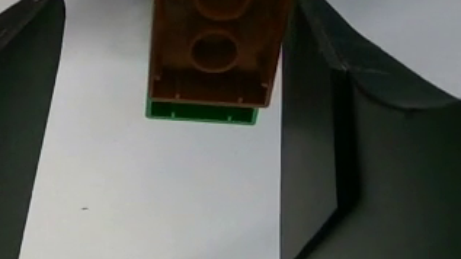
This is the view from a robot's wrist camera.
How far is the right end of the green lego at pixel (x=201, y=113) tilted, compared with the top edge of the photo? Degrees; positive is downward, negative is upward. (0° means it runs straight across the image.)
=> 3
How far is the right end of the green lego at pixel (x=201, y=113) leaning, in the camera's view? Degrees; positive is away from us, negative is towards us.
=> 8
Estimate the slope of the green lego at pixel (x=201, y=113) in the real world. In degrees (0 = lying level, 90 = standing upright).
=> 2 deg
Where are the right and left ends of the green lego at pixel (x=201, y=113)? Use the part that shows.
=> (x=257, y=116) and (x=146, y=109)
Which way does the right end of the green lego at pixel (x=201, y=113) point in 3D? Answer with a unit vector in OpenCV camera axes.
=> x=0.98, y=0.04, z=0.18
